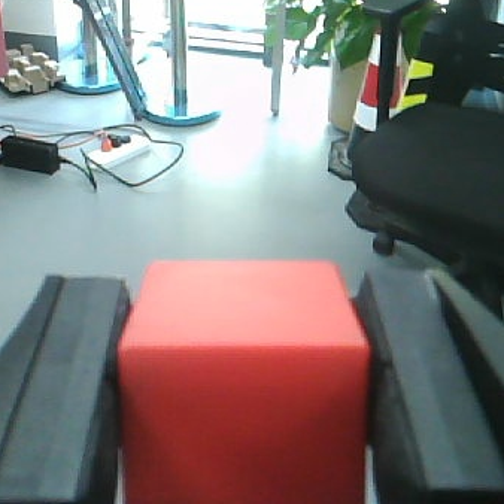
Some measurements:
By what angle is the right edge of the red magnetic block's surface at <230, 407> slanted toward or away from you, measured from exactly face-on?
0 deg.
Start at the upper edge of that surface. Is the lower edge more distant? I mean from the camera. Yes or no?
Yes.
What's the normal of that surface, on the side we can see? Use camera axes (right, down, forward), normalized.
[0.02, 0.29, -0.96]
